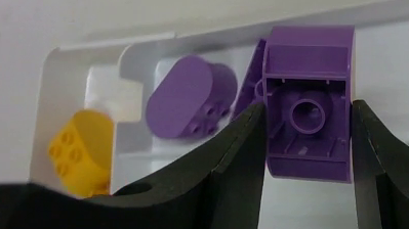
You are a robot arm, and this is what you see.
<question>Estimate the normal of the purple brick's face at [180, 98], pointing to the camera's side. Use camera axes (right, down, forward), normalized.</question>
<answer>(-0.59, -0.04, -0.80)</answer>
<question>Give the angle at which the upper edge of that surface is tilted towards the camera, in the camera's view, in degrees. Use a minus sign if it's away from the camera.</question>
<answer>-6</answer>
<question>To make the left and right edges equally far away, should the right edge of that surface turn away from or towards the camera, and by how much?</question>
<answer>turn it away from the camera by 40°</answer>
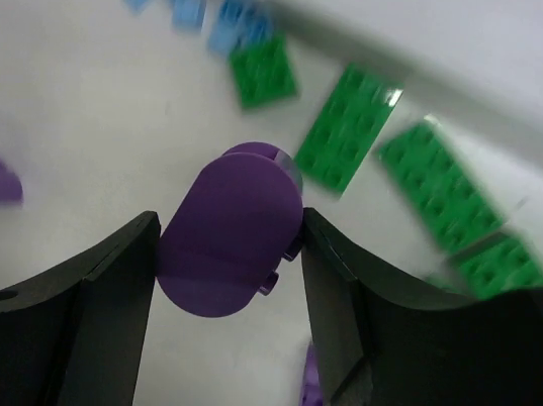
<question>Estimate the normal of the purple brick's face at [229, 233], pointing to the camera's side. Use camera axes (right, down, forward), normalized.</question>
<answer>(-0.14, 0.20, -0.97)</answer>
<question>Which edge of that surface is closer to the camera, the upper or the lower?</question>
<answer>upper</answer>
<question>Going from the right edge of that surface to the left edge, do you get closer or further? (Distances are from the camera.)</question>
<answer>further</answer>
